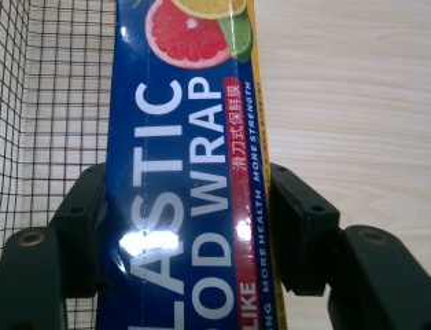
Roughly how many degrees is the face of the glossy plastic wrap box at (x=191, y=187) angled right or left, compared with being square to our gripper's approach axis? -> Left by 6 degrees
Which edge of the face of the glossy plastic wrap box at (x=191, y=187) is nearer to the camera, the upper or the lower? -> The lower edge
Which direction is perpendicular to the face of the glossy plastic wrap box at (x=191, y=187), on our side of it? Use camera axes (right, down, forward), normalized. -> x=0.11, y=-0.27, z=-0.96
